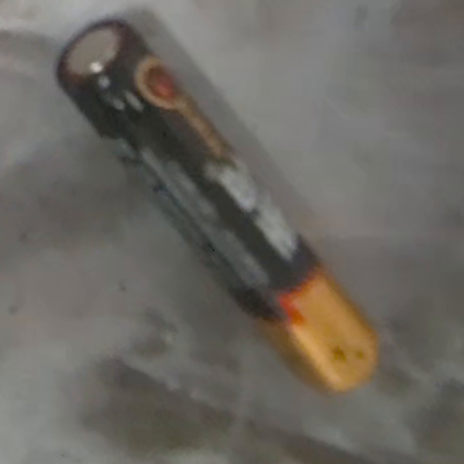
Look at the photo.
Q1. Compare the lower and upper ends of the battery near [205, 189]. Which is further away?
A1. the lower end

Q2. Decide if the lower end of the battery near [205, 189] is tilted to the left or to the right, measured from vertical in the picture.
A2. to the right

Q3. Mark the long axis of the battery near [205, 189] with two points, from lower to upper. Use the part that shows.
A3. [357, 386] and [82, 30]

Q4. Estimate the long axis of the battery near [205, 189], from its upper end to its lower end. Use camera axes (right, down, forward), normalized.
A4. (0.47, 0.63, 0.62)

